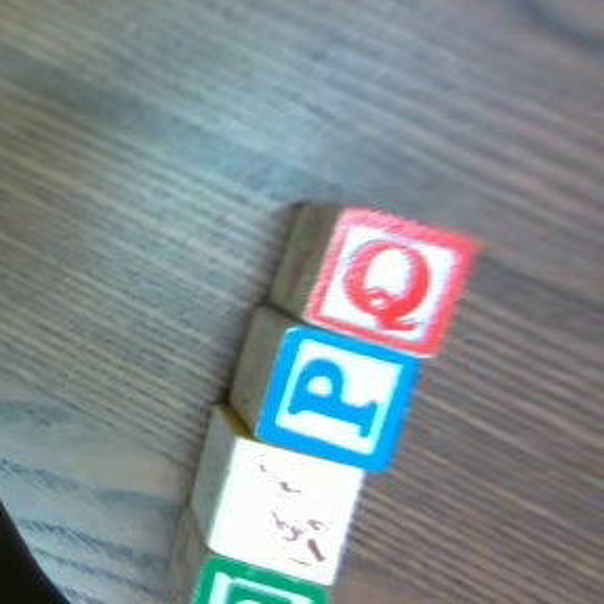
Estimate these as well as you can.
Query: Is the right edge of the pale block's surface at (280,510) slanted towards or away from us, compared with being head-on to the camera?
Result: away
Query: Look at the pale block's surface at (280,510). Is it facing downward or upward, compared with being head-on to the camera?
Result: down
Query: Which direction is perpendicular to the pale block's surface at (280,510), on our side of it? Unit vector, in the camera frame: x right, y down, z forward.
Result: [0.29, 0.17, -0.94]
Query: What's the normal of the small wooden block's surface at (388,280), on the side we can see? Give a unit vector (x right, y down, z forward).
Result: [0.27, 0.16, -0.95]
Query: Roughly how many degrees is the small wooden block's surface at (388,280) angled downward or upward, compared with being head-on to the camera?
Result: down by 8°
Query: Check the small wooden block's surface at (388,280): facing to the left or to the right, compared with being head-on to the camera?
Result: right
